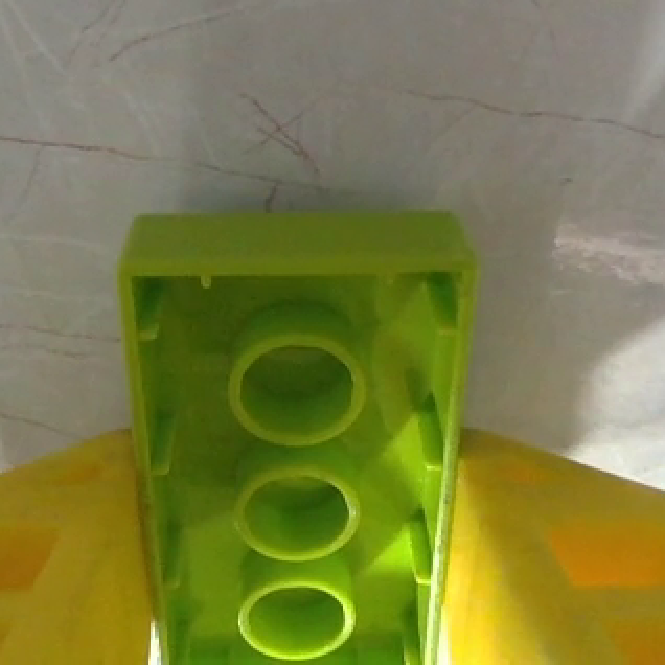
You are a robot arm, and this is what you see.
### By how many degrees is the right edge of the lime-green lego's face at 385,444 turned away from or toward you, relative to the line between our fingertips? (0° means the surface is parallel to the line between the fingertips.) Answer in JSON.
{"direction": "away", "degrees": 3}

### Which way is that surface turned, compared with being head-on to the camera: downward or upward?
down

